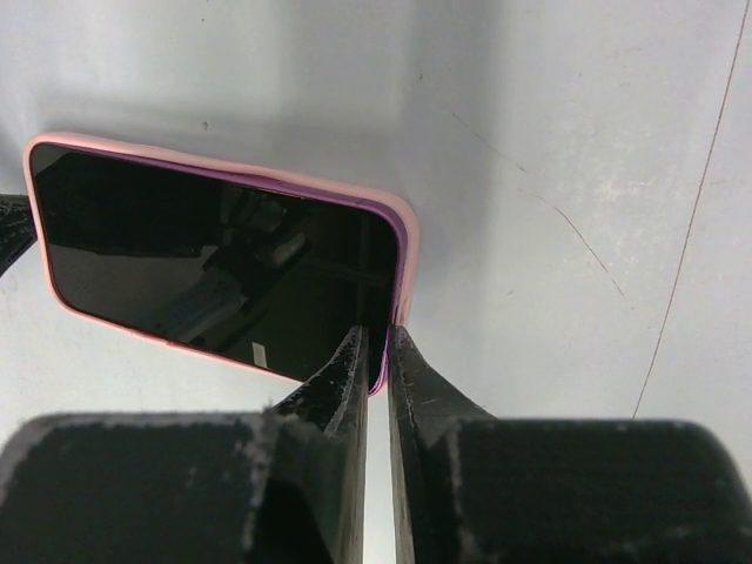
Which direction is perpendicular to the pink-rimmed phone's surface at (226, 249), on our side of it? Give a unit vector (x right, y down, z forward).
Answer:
x=-0.28, y=0.41, z=-0.87
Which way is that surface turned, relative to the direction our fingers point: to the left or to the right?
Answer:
To the left.
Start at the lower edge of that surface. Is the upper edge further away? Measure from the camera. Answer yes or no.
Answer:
No.
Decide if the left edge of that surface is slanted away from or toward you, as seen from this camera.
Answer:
Away from me.
